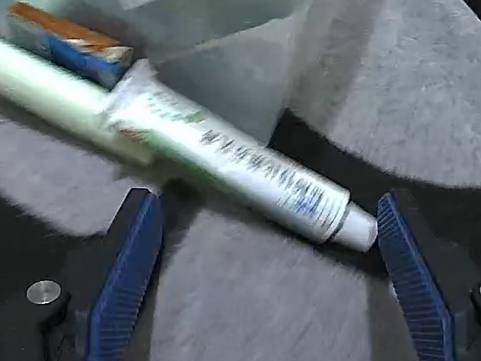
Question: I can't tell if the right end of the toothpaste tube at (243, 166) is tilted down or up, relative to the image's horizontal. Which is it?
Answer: down

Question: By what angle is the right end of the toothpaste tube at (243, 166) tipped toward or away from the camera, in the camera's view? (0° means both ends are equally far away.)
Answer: away from the camera by 1°

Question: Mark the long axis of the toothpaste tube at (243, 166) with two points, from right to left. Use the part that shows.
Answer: (373, 242) and (115, 86)

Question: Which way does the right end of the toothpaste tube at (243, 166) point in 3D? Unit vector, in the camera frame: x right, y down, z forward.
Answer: x=0.85, y=0.52, z=0.03

